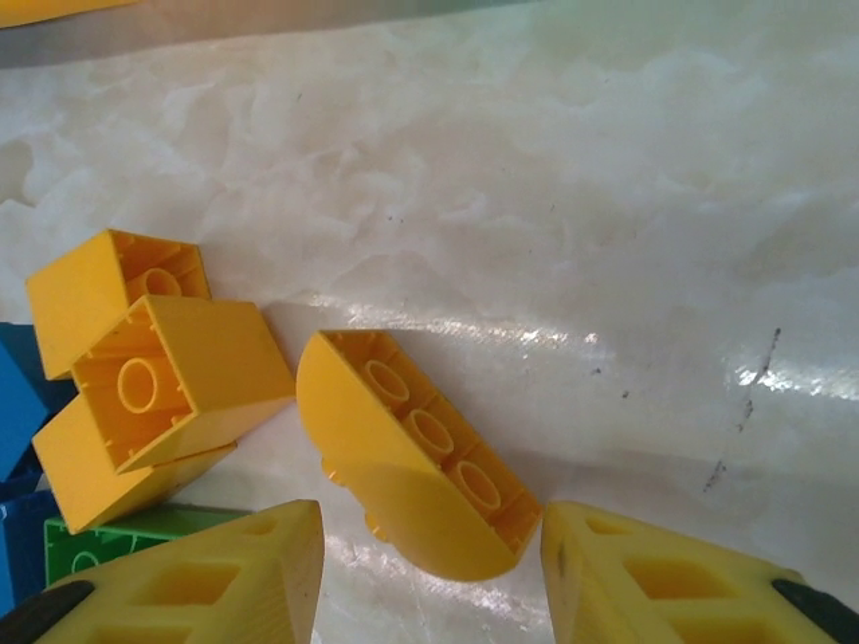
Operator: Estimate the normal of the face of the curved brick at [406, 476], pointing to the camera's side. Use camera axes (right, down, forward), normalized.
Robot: (-0.40, 0.07, -0.91)
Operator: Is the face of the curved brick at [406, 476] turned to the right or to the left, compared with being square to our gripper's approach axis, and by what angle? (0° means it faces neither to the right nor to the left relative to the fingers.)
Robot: left by 25°
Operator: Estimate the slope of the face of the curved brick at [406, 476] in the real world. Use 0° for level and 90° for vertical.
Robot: 5°
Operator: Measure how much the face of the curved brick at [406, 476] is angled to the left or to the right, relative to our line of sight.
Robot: left by 28°
